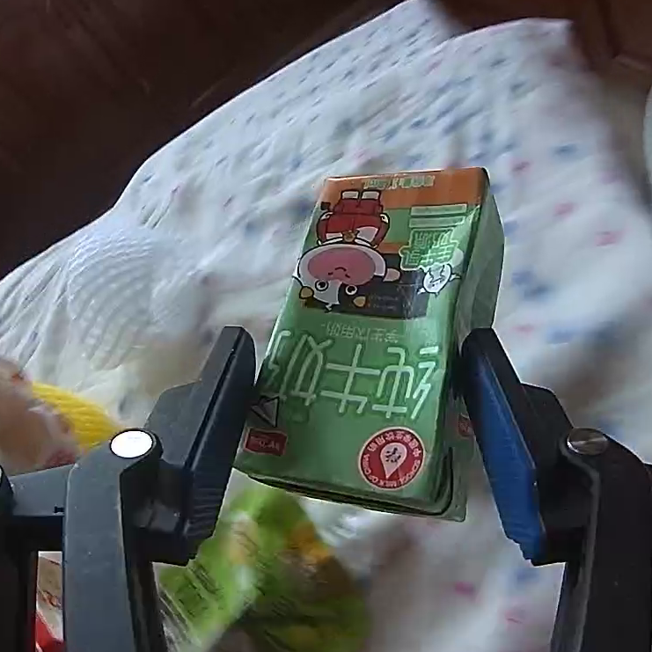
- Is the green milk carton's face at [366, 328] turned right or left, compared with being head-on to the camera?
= left
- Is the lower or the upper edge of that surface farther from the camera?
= upper
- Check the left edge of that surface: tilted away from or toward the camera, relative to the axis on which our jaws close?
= away
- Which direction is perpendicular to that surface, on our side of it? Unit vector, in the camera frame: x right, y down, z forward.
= [-0.30, -0.47, -0.83]
